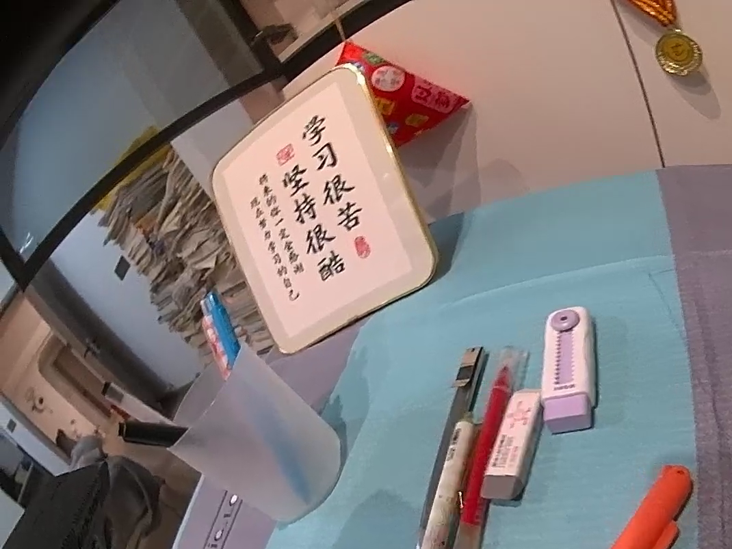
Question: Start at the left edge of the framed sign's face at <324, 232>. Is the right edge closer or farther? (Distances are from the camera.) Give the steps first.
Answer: Normal (right, down, forward): [-0.44, 0.12, -0.89]
Result: Closer.

